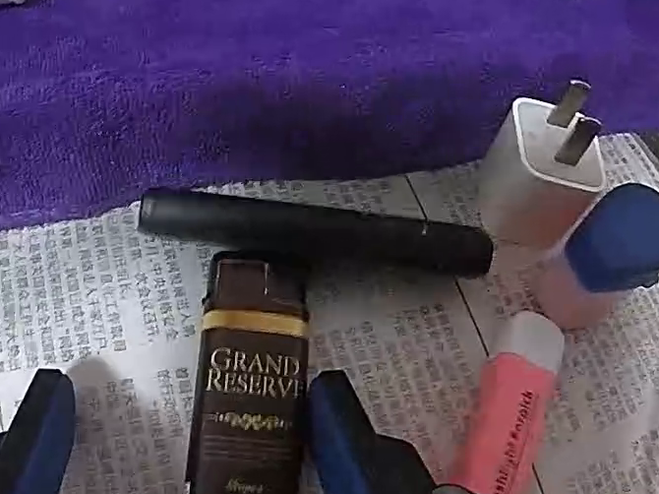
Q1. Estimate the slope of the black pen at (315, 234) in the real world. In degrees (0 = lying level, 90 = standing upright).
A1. 2°

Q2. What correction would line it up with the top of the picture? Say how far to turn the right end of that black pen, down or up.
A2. turn it 7° up

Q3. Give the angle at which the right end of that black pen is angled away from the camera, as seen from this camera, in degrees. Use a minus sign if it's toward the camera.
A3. 6

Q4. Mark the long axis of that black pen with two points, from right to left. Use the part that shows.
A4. (492, 257) and (137, 211)

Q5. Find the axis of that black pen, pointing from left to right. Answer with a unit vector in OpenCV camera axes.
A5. (0.98, 0.13, 0.13)

